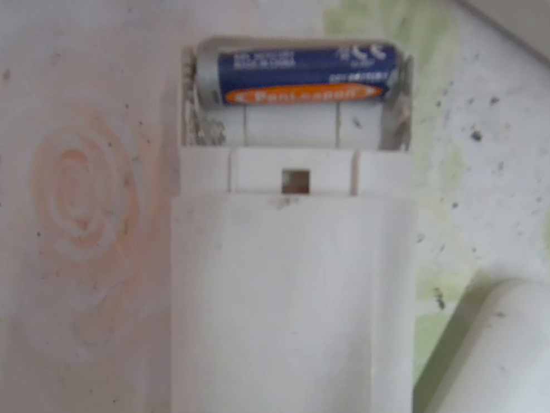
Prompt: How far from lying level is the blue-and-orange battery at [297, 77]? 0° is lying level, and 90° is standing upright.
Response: 10 degrees

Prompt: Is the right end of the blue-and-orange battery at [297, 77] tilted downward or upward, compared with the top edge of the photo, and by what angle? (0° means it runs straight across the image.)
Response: 0 degrees

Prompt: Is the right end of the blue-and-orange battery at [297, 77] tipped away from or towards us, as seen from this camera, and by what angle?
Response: 1 degree towards

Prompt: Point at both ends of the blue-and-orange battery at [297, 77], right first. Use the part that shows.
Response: [400, 77] and [194, 78]

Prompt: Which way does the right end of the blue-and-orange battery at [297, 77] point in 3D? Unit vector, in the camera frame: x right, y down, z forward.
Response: x=1.00, y=0.00, z=-0.07

